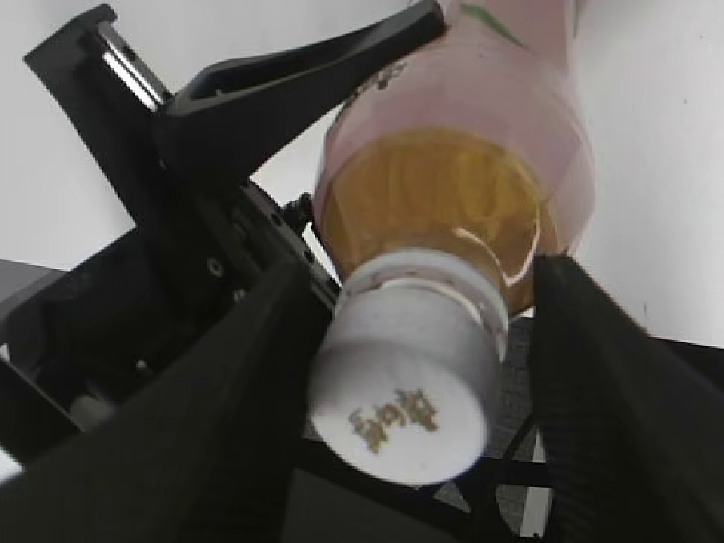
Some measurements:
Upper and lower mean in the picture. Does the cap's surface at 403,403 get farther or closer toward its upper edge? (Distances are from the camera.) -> Closer.
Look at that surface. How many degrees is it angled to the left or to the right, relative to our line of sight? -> 19° to the left.
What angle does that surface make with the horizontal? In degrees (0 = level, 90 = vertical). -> 17°.
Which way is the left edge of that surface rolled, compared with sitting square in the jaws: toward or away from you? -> Away from me.
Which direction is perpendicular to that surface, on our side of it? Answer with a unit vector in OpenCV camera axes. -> [-0.31, 0.47, -0.83]
